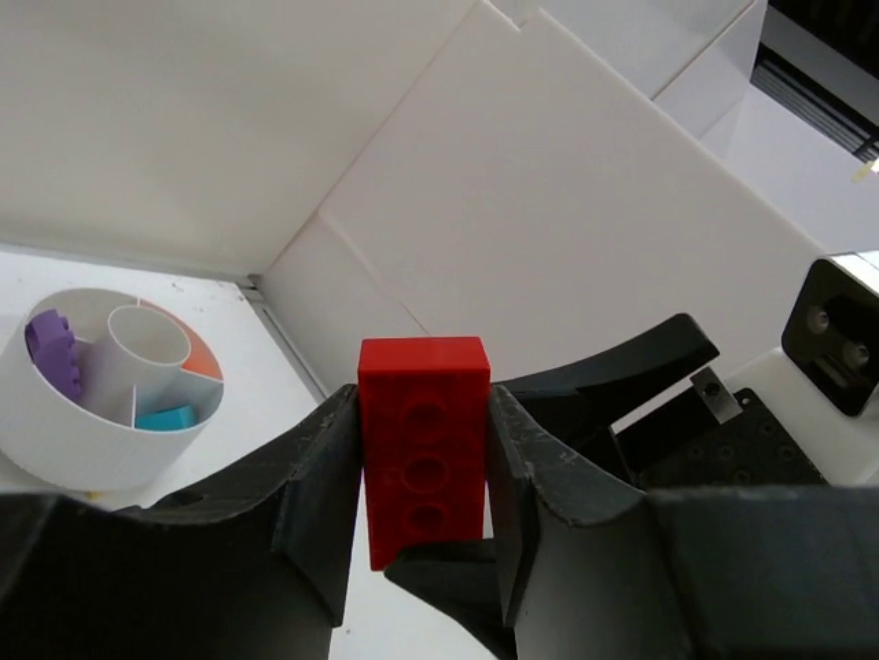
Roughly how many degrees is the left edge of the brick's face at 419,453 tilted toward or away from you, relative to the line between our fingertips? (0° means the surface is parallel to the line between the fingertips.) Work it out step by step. Normal (right, down, forward): x=0.08, y=0.34, z=-0.94
Line between the fingertips: x=1.00, y=-0.01, z=-0.01
Result: 5° toward me
